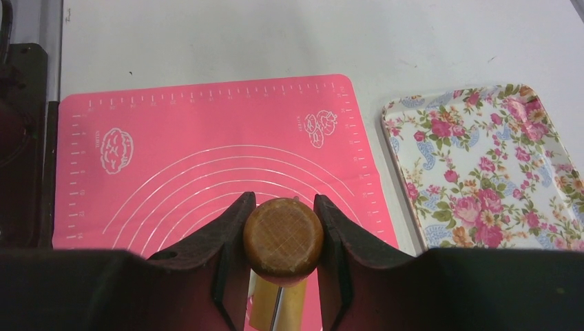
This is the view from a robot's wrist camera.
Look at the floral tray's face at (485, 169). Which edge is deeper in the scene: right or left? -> Right.
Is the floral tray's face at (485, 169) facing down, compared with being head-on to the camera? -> No.
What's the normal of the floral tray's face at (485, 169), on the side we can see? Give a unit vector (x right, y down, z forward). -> x=0.15, y=-0.33, z=-0.93
